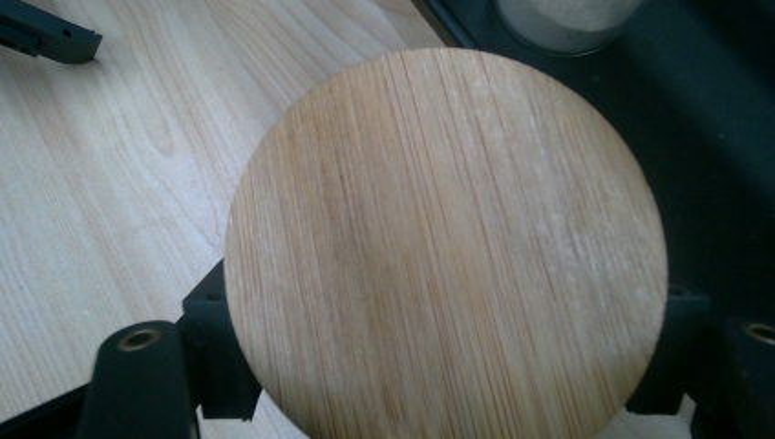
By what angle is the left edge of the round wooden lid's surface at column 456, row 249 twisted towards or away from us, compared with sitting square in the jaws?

Away by 2°

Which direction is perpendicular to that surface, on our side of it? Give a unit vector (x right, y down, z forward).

[-0.03, -0.18, -0.98]

